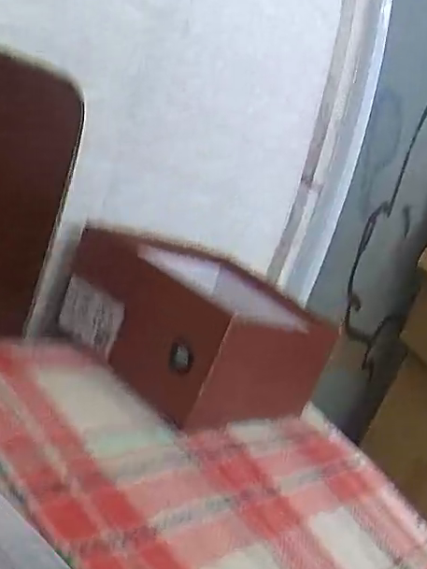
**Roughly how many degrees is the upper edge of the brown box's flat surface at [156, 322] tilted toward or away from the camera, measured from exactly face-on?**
1° away

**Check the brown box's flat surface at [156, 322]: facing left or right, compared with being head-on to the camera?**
left

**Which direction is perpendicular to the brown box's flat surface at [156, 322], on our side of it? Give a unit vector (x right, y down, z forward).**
x=-0.48, y=-0.05, z=-0.87

